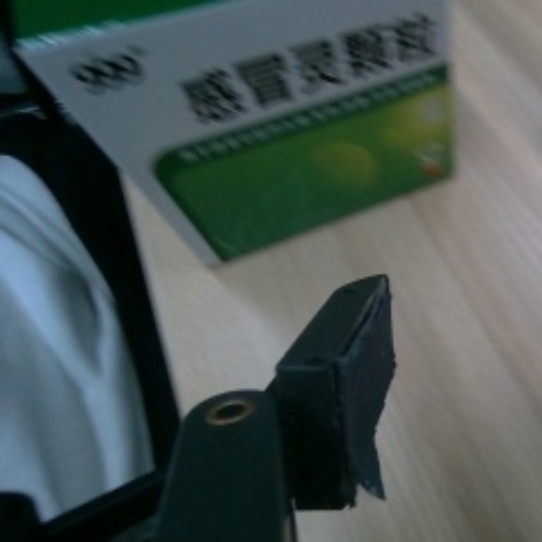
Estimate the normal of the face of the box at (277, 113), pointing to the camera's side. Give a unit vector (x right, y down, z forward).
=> [0.23, 0.73, -0.65]
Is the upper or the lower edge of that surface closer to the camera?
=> Upper.
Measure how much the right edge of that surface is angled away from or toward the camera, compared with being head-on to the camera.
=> Away by 14°.
